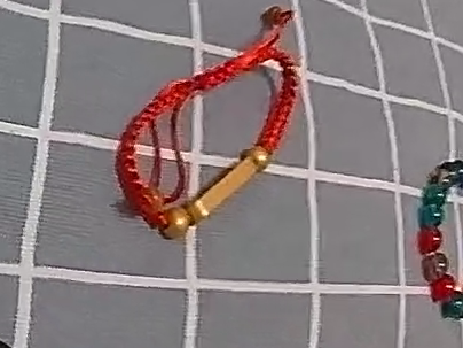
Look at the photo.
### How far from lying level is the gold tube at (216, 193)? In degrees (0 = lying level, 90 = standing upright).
5°

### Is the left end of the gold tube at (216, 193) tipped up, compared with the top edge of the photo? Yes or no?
no

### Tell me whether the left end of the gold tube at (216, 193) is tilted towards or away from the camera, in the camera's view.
towards the camera

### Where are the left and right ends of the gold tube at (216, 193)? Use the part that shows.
(163, 233) and (267, 150)

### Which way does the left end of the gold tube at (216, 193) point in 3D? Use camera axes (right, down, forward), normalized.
(-0.63, 0.46, -0.62)

